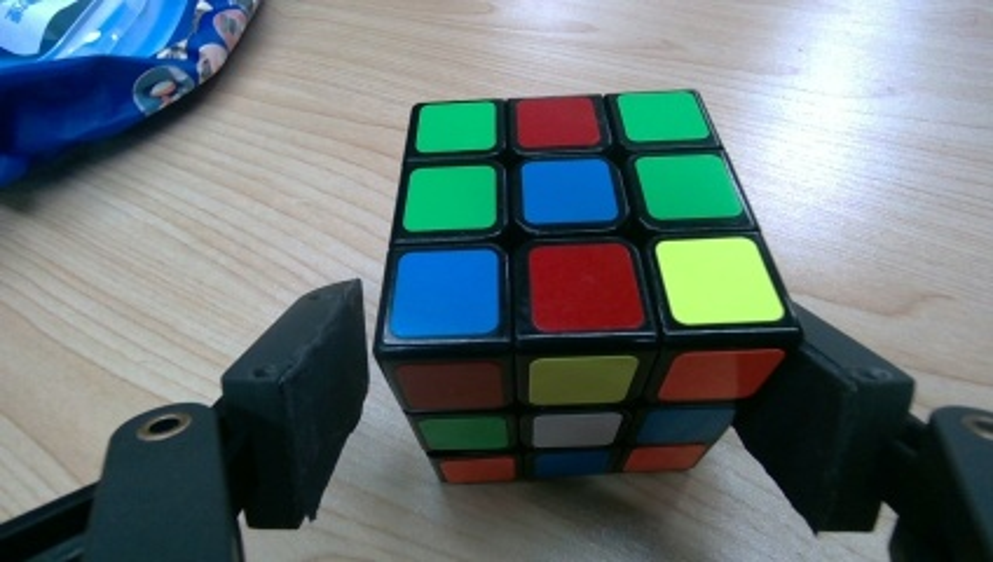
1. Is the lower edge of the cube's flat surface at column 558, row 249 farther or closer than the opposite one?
closer
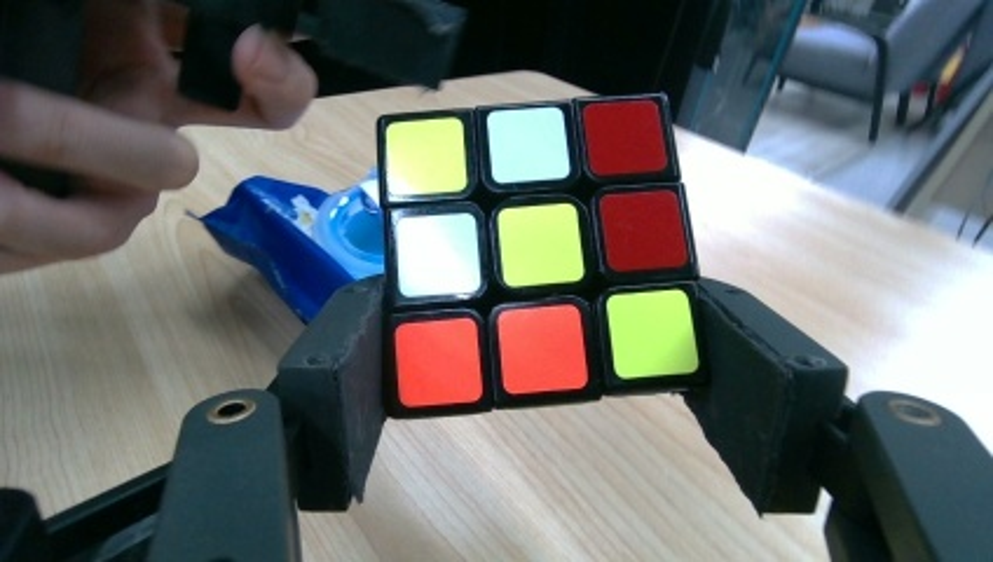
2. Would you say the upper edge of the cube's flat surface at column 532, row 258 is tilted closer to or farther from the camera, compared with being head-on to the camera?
farther
